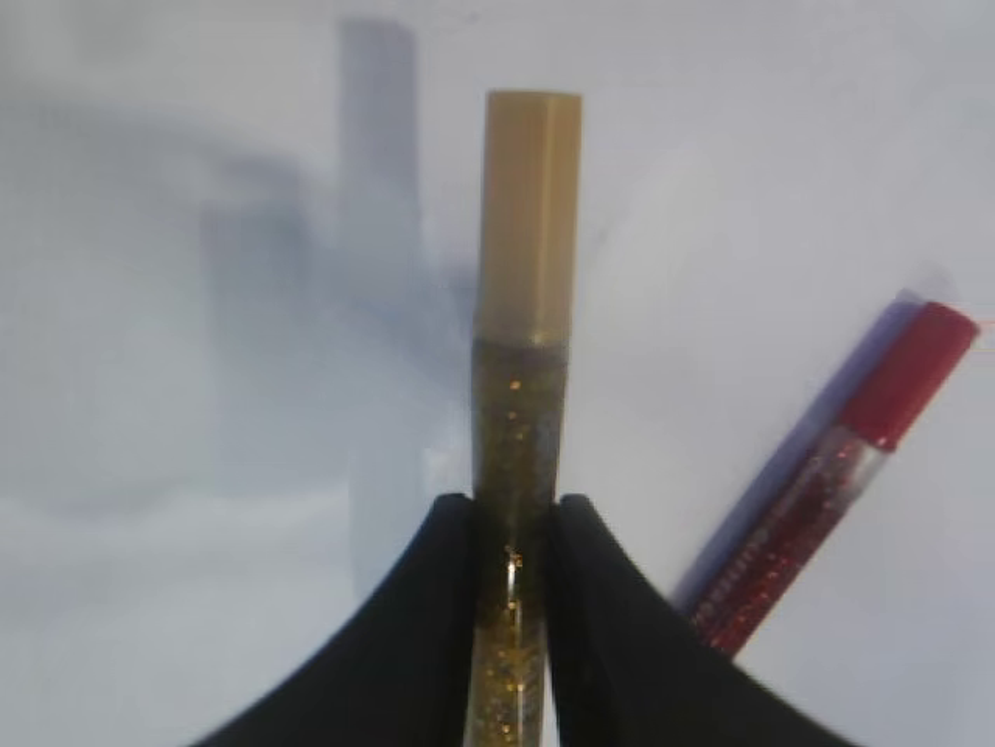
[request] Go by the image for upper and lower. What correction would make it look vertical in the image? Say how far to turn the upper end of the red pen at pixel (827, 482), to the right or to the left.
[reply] turn it left by 38 deg
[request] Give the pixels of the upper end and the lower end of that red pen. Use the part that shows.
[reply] (959, 314) and (704, 641)
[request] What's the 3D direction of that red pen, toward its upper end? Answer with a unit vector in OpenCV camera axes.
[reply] (0.53, -0.82, -0.23)
